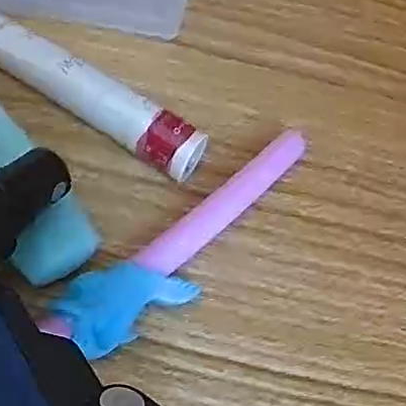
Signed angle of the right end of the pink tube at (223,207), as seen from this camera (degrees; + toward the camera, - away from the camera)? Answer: -38
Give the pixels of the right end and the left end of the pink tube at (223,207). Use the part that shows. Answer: (301,135) and (141,274)
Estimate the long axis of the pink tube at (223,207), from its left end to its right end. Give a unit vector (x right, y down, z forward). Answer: (0.65, -0.49, 0.58)
